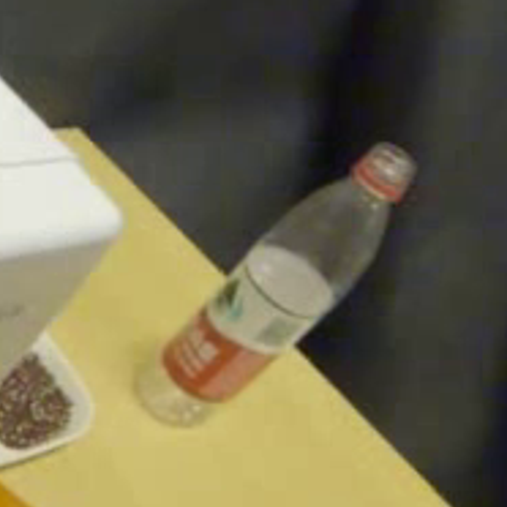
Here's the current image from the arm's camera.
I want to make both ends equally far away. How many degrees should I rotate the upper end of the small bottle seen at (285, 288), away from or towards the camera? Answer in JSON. {"turn": "away", "degrees": 26}
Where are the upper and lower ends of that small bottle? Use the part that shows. (402, 151) and (152, 413)
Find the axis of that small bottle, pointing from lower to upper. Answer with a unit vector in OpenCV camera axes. [0.57, -0.71, -0.41]
